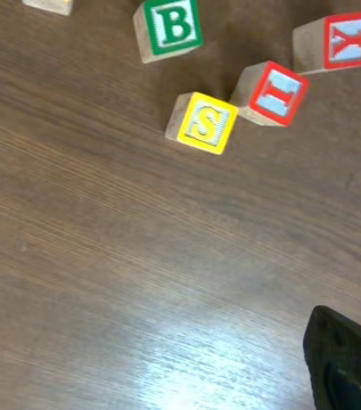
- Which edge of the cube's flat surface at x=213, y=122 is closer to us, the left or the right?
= left
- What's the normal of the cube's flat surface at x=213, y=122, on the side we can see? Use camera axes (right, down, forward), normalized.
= [0.28, 0.20, -0.94]
